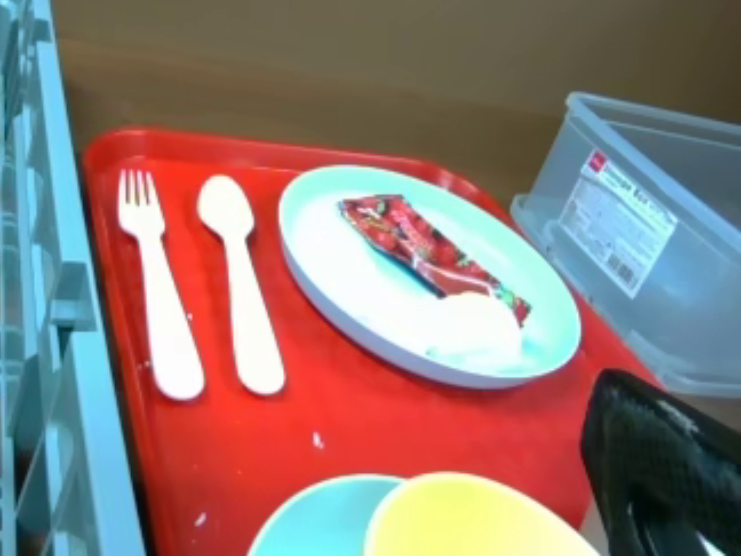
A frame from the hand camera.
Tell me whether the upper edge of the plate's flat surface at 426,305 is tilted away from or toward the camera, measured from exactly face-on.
away
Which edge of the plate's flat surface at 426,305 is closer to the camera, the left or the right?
left
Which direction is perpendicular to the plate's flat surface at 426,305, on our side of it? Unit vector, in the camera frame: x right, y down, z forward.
(0.35, -0.72, -0.60)
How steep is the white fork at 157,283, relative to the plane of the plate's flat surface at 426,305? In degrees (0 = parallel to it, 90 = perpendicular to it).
3 degrees
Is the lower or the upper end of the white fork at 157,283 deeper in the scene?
upper
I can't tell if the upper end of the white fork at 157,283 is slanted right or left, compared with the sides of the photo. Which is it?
left
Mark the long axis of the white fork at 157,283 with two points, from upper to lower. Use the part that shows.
131,171 and 184,400
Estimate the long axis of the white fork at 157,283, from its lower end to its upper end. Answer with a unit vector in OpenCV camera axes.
(-0.37, -0.66, 0.65)
